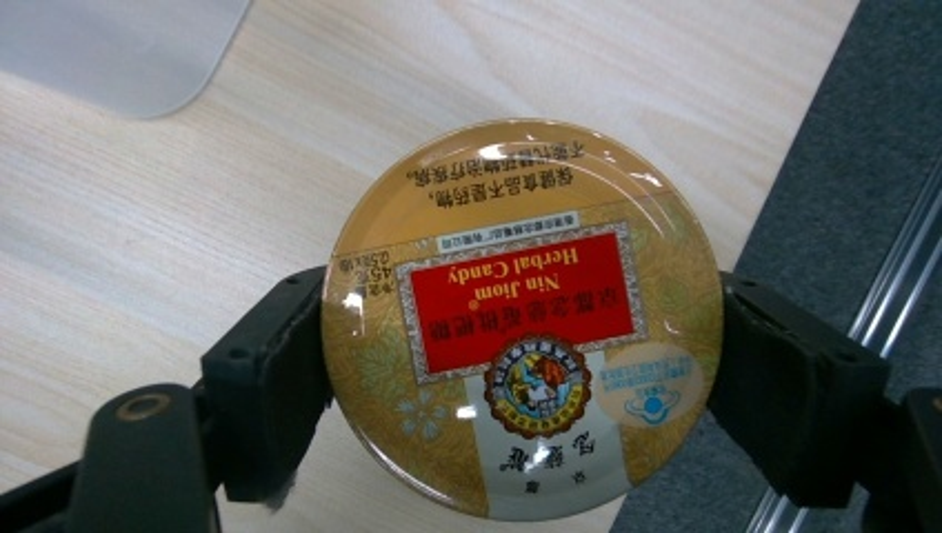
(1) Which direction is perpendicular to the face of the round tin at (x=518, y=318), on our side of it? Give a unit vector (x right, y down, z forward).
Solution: [0.04, 0.02, -1.00]
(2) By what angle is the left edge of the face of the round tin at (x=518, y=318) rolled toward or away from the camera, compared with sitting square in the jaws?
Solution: 2° toward the camera
